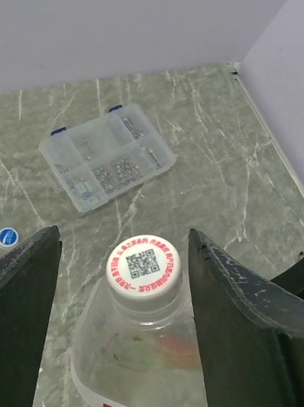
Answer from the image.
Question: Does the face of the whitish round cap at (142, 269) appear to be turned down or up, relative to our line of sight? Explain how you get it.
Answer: Normal (right, down, forward): x=-0.09, y=-0.51, z=-0.86
Result: Up.

